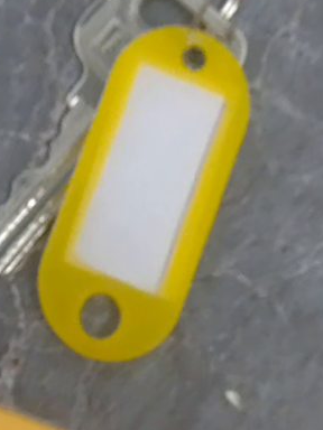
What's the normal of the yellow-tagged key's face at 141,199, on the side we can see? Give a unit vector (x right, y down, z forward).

[0.09, -0.18, -0.98]

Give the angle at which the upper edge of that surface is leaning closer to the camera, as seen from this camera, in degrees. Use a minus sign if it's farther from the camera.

-11

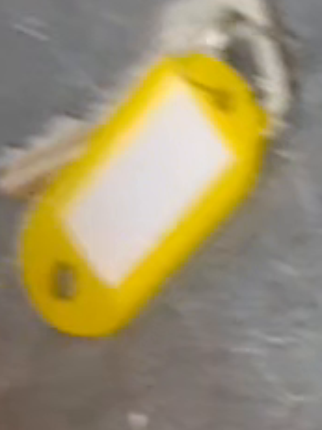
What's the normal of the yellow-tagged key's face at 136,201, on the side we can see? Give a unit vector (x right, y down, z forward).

[-0.65, -0.07, -0.76]

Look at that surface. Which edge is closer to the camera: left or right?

Right.

